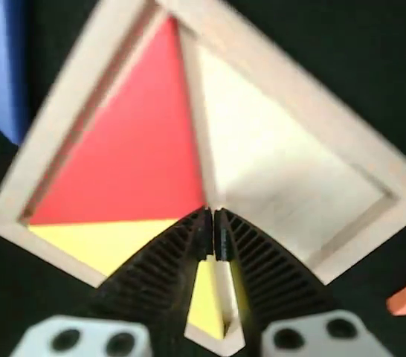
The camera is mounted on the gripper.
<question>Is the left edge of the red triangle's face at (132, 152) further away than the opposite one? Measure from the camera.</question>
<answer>Yes</answer>
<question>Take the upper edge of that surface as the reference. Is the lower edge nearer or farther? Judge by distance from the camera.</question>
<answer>Farther</answer>
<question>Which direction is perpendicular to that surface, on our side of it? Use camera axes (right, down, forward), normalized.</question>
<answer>(-0.11, 0.49, -0.86)</answer>
